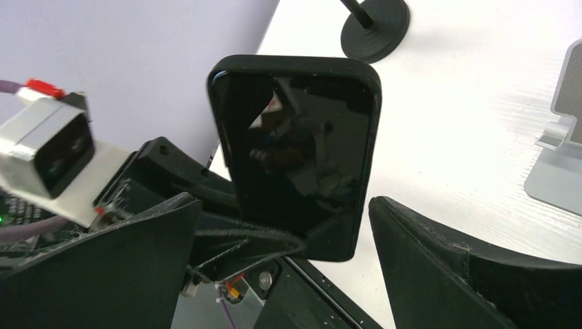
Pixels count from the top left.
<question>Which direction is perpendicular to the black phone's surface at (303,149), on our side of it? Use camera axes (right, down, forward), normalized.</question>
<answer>x=-0.17, y=0.68, z=-0.71</answer>
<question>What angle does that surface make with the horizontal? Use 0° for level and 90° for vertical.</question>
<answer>61°.</answer>
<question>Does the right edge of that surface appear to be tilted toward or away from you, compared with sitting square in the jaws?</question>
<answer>Toward.</answer>
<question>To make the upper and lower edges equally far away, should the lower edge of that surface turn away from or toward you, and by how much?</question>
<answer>Turn it toward me by 41°.</answer>
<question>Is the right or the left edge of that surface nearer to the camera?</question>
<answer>Right.</answer>
